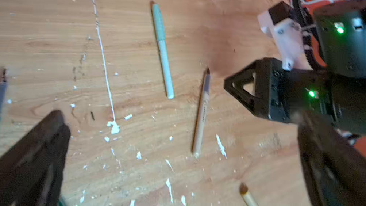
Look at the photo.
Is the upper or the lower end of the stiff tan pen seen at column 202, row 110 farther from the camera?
upper
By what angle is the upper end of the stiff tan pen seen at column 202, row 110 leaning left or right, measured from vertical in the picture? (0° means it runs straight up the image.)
right by 9 degrees
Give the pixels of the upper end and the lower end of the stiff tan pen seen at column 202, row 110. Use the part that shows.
column 209, row 68 and column 195, row 157
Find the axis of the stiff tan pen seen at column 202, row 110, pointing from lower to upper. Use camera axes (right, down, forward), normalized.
(0.23, -0.93, 0.30)
